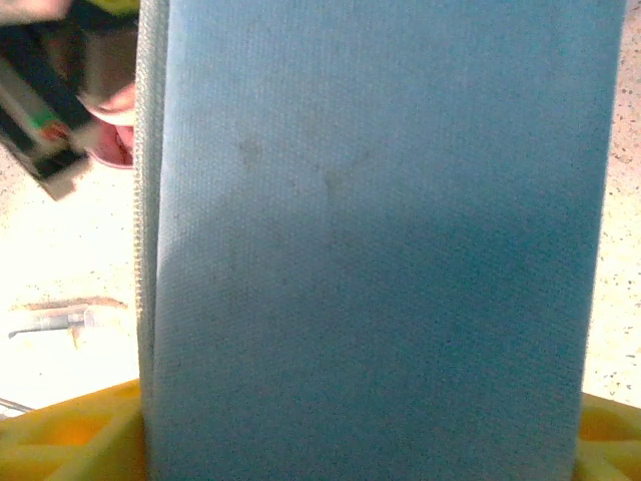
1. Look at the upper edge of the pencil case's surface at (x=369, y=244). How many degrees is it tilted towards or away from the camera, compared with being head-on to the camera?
4° towards.
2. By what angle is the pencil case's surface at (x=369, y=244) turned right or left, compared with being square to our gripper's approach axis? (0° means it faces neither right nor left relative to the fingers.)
4° left.
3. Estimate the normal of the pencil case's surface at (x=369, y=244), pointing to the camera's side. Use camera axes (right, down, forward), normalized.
(-0.09, 0.06, -0.99)
